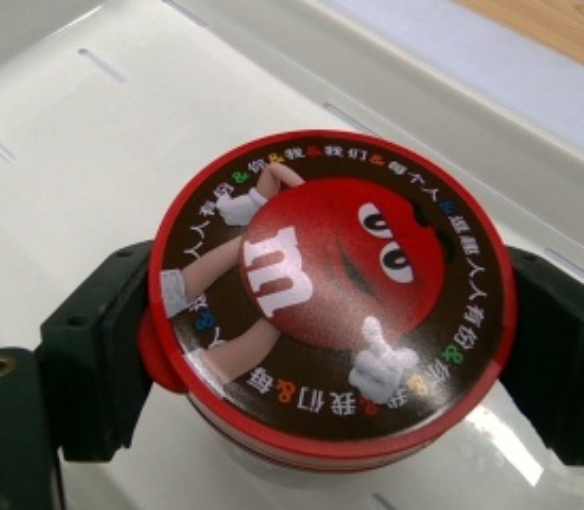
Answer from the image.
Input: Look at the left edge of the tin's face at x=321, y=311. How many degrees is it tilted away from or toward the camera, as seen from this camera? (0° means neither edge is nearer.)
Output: toward by 6 degrees
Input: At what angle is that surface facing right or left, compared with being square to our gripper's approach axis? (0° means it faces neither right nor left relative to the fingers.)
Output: right by 1 degree
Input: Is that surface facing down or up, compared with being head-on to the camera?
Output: up
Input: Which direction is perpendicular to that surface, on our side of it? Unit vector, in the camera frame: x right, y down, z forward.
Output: (0.04, -0.46, -0.89)
